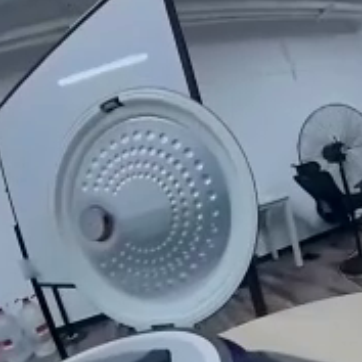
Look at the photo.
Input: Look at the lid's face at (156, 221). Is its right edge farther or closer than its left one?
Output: Closer.
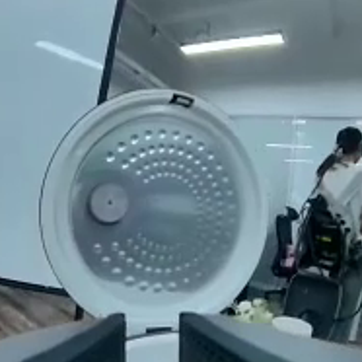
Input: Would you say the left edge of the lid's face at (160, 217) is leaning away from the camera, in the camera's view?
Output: Nope.
